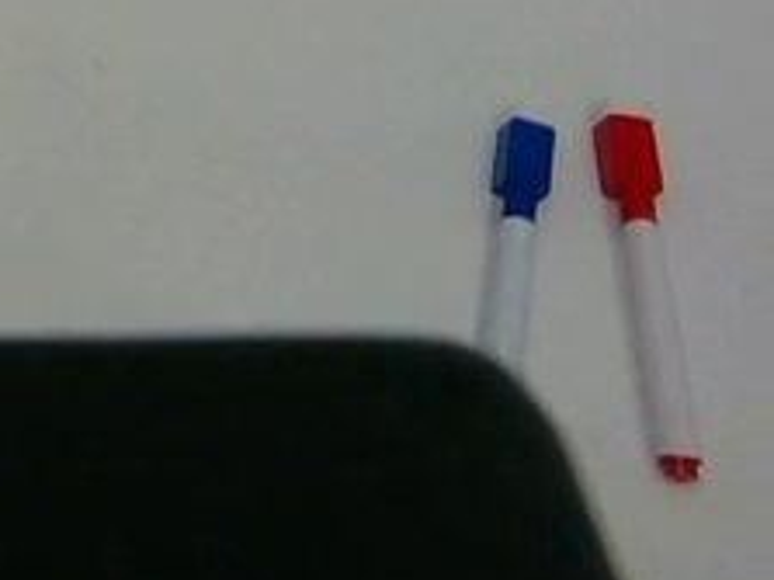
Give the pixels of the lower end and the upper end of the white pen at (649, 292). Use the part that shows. (679, 481) and (622, 115)
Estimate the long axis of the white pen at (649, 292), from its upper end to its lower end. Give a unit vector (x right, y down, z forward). (-0.01, 0.95, -0.32)
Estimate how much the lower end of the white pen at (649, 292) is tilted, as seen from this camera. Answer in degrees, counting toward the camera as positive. 19
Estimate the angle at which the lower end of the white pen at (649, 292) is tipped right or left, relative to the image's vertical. 9° right
